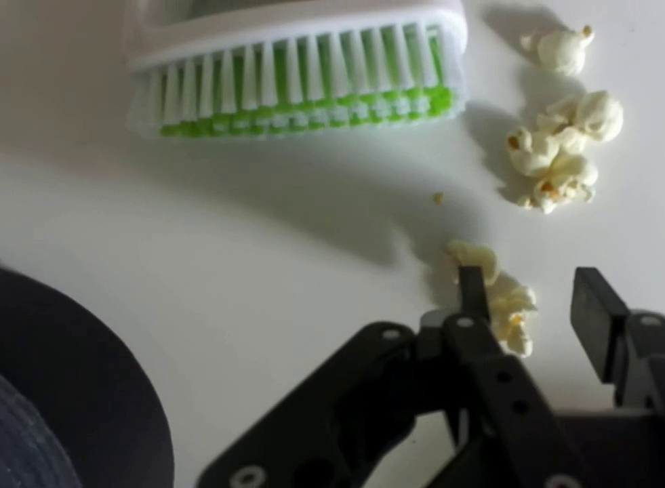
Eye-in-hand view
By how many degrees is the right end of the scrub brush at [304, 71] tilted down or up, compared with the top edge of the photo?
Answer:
3° up
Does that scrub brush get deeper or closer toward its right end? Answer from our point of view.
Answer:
closer
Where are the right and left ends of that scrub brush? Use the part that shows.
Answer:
[467, 63] and [116, 81]
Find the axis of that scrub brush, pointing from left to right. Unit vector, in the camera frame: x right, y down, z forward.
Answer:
[0.97, -0.04, -0.23]
